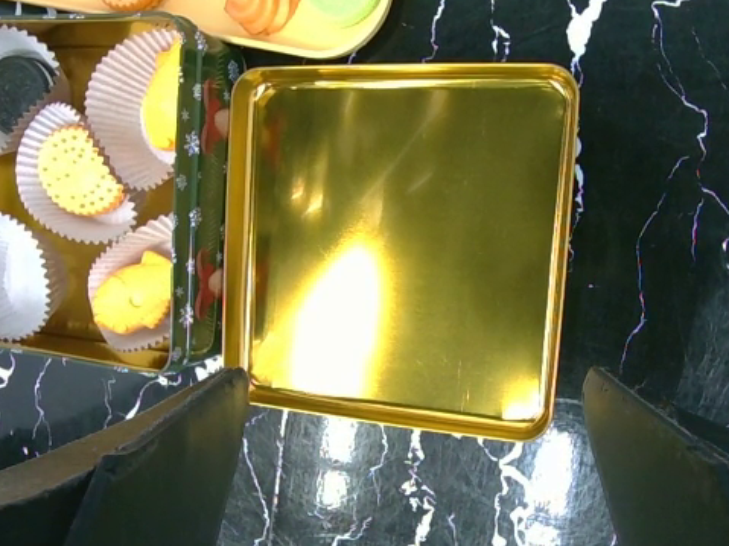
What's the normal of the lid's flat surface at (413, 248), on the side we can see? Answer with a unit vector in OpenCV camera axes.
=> (-0.34, 0.04, -0.94)
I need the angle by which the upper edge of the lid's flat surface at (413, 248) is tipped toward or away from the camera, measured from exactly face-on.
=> 0 degrees
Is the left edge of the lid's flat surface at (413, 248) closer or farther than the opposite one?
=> Farther
